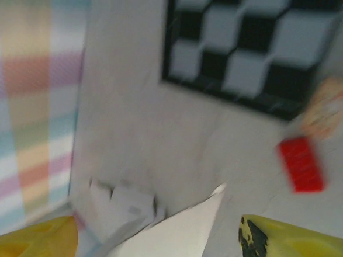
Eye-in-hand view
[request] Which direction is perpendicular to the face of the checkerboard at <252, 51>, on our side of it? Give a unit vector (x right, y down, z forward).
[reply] x=-0.62, y=0.31, z=-0.72
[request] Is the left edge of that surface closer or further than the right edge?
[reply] further
